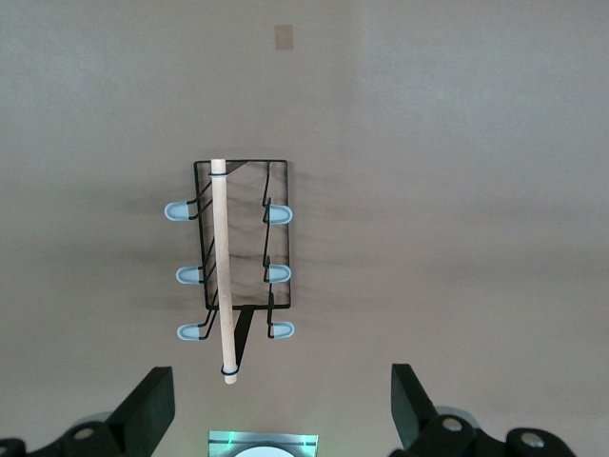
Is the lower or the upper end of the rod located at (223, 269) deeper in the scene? The lower end
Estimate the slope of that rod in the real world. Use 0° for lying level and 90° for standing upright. 2 degrees
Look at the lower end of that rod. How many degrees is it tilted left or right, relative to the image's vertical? Right by 4 degrees
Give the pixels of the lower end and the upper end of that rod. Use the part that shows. (230, 383) and (217, 159)
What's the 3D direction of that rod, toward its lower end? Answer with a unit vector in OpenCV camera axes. x=0.01, y=0.97, z=0.22
